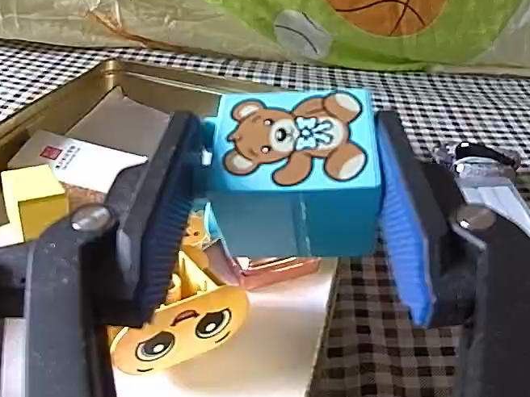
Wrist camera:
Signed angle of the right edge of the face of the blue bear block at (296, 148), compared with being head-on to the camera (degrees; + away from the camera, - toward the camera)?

-3

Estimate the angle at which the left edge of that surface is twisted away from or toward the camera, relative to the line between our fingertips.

4 degrees away.

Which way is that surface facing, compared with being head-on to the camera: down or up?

Up.

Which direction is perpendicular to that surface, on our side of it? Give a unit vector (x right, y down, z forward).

x=-0.09, y=-0.40, z=-0.91

